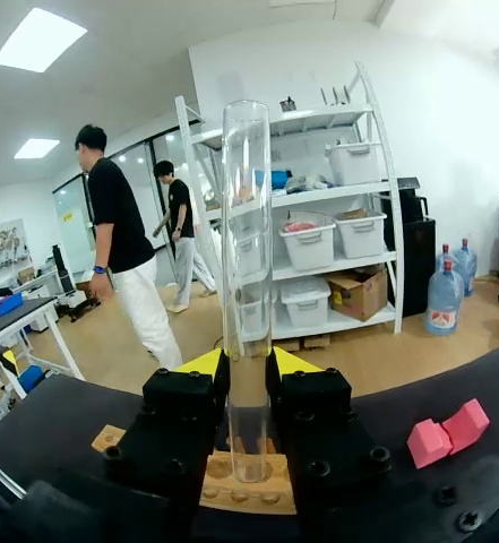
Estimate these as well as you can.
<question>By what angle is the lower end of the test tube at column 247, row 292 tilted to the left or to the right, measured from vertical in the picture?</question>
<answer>Right by 1°</answer>
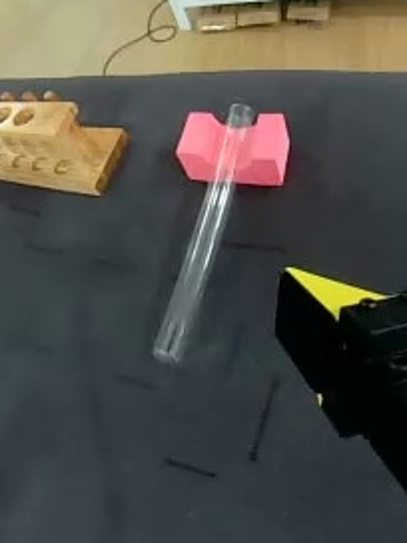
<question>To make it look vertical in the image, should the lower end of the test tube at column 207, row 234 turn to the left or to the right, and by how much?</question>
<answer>Turn it right by 17°</answer>
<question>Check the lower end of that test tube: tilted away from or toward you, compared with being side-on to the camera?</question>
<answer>Toward</answer>
